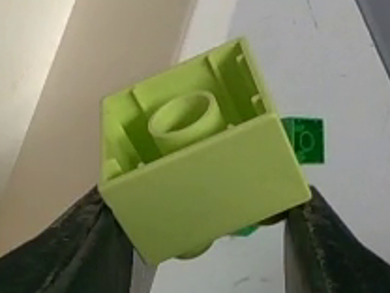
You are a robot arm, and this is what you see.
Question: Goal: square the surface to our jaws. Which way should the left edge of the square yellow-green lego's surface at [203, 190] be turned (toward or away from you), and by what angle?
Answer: turn it 5° away from me

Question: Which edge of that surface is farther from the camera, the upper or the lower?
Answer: lower

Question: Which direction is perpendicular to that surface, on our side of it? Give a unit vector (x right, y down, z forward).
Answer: [0.02, 0.38, -0.93]

